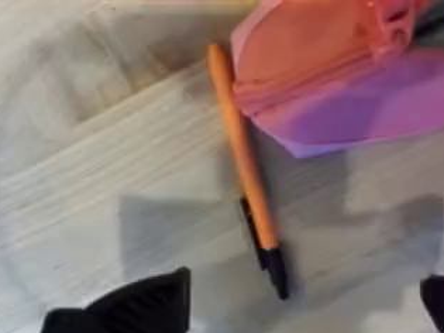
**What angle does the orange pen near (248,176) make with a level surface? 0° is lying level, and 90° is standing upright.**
1 degree.

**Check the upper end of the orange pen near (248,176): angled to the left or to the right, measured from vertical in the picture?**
To the left.

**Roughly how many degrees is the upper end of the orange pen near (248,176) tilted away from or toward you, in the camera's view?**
Toward me by 7 degrees.

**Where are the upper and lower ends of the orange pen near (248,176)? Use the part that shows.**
(212,44) and (282,299)

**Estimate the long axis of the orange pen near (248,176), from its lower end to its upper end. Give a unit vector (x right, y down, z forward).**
(-0.28, -0.96, -0.09)

